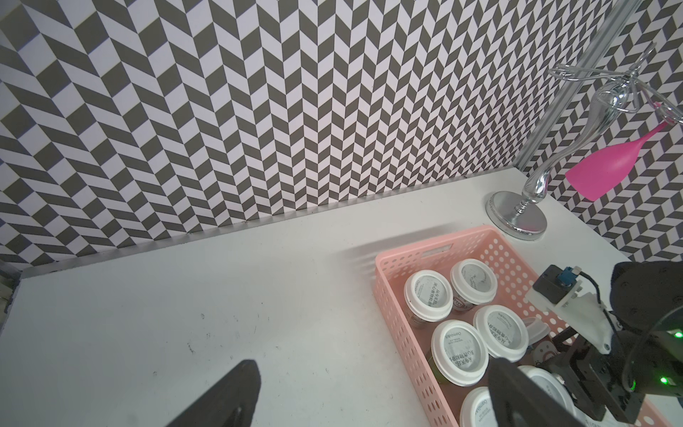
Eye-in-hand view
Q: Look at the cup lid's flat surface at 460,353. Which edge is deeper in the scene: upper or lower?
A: upper
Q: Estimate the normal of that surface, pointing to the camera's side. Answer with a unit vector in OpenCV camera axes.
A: x=0.07, y=-0.68, z=-0.73
